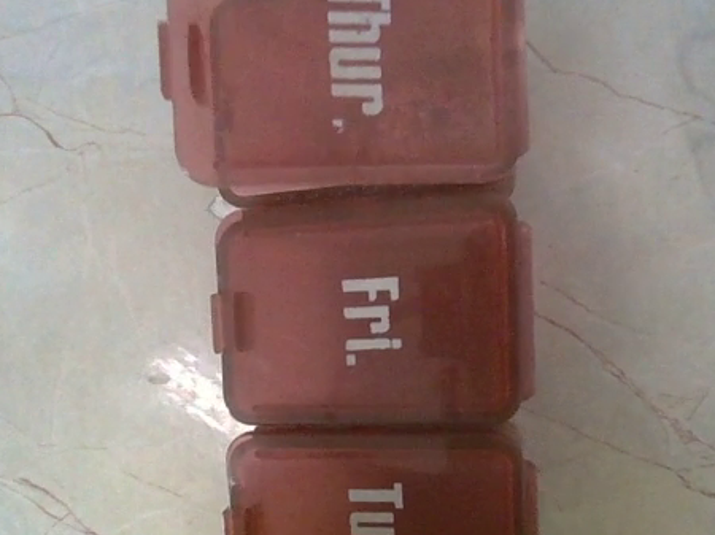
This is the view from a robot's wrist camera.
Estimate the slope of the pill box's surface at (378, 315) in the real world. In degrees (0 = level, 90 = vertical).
6°
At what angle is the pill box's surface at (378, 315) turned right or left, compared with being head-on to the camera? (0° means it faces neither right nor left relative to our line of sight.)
10° left
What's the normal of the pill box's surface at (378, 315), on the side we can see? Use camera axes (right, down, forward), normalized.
x=-0.20, y=-0.02, z=-0.98
